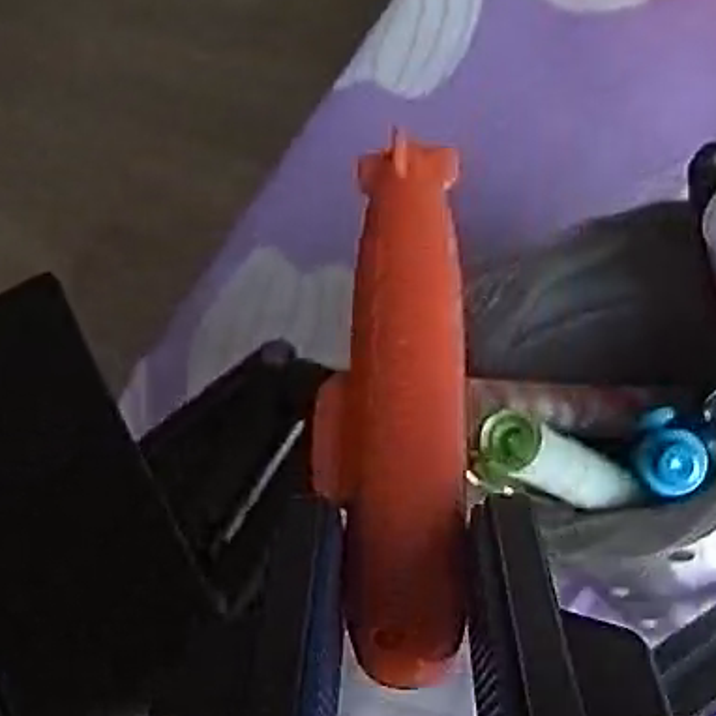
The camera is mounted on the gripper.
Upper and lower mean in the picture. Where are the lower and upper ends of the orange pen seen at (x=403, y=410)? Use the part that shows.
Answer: (x=397, y=687) and (x=409, y=132)
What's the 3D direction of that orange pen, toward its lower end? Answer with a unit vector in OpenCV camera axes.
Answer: x=-0.04, y=0.84, z=-0.55
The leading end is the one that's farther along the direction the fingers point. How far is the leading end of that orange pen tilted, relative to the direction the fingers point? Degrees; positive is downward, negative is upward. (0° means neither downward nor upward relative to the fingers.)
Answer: -36
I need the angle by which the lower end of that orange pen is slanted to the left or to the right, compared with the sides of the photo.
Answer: left by 1 deg
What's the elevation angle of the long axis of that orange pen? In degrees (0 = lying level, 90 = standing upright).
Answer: 5 deg
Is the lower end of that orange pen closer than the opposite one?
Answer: yes
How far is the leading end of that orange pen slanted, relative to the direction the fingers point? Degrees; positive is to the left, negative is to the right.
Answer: -1
